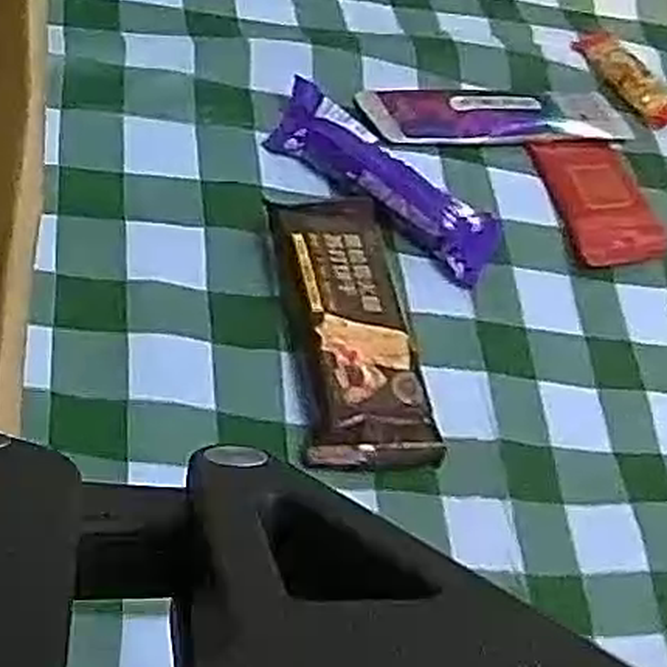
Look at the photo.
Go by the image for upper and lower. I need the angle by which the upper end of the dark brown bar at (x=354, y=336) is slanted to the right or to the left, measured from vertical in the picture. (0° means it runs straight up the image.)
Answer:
10 degrees left
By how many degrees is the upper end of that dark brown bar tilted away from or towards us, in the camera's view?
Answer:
34 degrees away
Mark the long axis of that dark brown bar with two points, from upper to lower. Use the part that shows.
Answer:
(x=325, y=188) and (x=376, y=484)
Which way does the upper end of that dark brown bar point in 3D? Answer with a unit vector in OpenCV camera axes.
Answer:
[-0.16, -0.81, 0.56]
